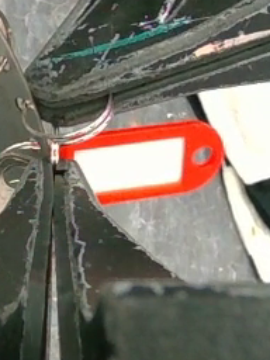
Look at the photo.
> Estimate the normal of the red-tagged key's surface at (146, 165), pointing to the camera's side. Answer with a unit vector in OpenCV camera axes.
x=0.32, y=0.53, z=-0.78
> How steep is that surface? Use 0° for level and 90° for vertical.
44 degrees
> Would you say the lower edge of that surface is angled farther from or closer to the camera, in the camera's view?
farther
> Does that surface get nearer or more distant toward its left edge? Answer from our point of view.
nearer
